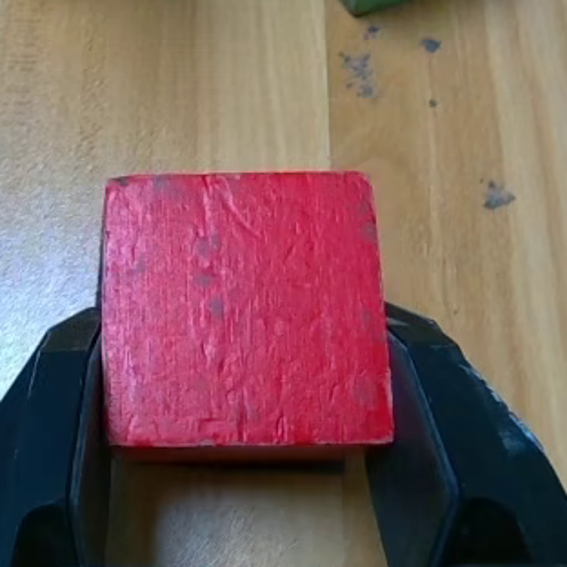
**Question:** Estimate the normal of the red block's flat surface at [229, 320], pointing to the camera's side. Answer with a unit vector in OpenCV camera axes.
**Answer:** [0.12, -0.25, -0.96]

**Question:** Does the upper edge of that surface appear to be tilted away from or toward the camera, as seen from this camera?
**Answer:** away

